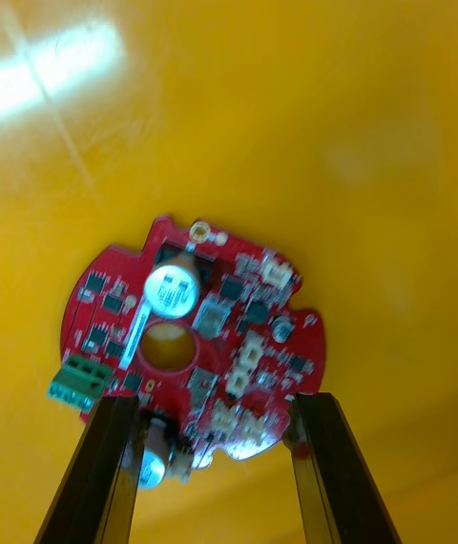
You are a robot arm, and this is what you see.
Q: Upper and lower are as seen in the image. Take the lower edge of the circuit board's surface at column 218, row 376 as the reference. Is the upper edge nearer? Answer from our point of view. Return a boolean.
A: True
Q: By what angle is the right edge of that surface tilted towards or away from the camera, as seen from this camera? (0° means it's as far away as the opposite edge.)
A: 3 degrees towards
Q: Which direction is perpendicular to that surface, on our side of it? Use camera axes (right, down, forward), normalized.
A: [-0.02, 0.34, -0.94]
